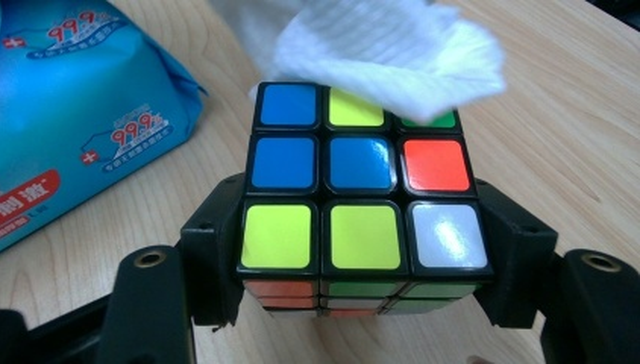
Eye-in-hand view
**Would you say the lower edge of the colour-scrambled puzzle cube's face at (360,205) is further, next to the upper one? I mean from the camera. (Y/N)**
N

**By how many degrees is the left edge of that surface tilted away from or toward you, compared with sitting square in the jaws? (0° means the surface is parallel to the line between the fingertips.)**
1 degree toward me

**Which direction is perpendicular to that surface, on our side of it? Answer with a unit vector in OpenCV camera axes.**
x=0.04, y=-0.51, z=-0.86

